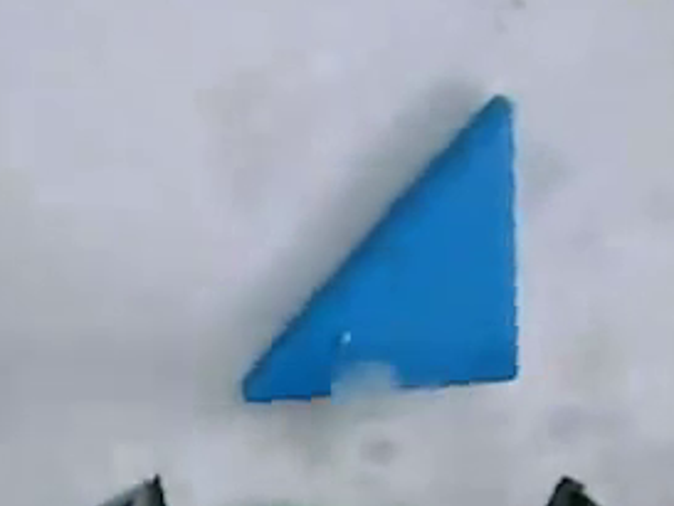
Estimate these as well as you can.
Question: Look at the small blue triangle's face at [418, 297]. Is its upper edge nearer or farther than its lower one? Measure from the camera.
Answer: Nearer

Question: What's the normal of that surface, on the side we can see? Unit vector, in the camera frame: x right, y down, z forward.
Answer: x=0.04, y=0.32, z=-0.95

